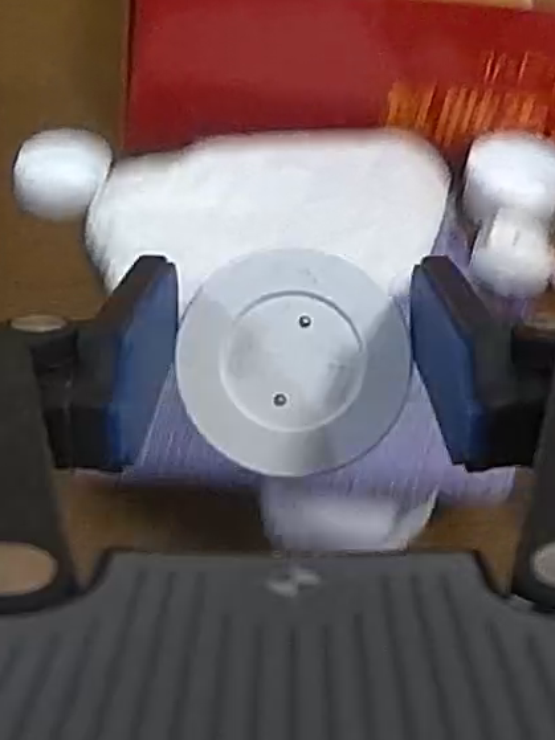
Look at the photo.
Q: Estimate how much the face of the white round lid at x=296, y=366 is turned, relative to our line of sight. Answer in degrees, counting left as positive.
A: 1
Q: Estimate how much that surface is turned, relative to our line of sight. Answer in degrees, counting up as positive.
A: 0
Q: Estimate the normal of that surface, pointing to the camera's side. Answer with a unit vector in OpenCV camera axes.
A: (-0.03, 0.01, -1.00)
